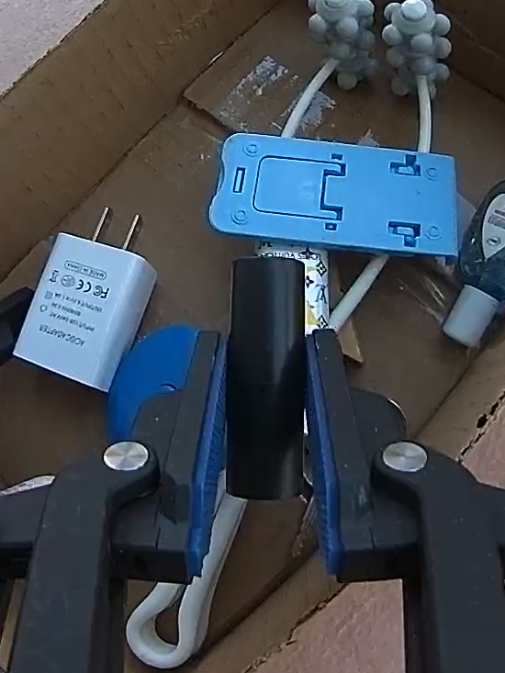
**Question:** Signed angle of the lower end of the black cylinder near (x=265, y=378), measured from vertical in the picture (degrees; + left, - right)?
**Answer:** 3

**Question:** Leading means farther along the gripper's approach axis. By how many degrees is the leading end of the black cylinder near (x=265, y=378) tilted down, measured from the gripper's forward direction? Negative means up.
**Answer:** -57

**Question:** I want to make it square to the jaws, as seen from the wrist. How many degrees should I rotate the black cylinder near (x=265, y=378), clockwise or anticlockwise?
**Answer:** Turn it 3 degrees anticlockwise

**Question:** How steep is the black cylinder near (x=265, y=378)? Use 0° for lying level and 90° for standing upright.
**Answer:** 6 degrees

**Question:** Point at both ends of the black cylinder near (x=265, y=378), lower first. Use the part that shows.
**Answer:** (x=259, y=499) and (x=271, y=256)

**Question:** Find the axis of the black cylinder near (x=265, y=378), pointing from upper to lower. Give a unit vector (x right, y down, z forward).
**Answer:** (-0.06, 1.00, -0.07)

